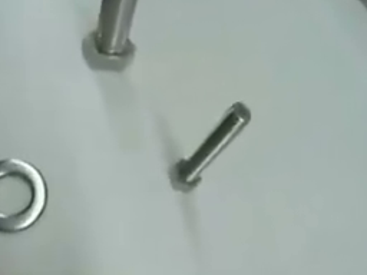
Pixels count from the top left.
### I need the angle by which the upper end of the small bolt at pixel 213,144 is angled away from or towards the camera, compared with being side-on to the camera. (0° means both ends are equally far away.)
47 degrees towards.

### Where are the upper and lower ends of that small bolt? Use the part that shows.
246,107 and 179,180

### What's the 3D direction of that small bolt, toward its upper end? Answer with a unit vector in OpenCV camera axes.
(0.41, -0.53, -0.75)

